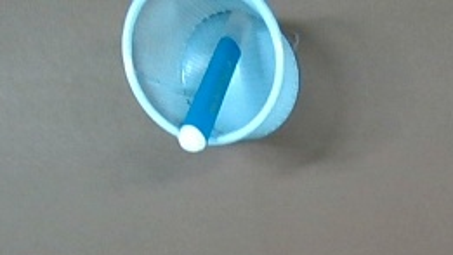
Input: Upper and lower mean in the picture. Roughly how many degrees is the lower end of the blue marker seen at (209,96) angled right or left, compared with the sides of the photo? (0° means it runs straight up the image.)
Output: 22° left
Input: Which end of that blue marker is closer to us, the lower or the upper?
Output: lower
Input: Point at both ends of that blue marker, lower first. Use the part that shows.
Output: (187,152) and (233,38)
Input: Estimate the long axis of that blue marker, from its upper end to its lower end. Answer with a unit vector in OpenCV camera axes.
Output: x=-0.25, y=0.59, z=-0.77
